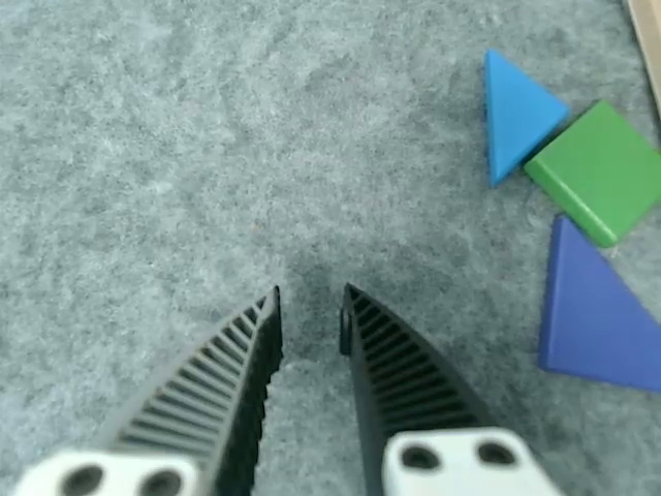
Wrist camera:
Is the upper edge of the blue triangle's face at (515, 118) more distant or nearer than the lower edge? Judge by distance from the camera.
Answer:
more distant
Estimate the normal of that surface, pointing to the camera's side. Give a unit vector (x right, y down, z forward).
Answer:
[-0.10, -0.23, -0.97]
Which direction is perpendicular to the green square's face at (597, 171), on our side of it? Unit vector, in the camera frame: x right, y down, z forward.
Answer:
[0.01, -0.26, -0.97]
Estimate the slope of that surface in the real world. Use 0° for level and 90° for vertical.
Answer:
6°
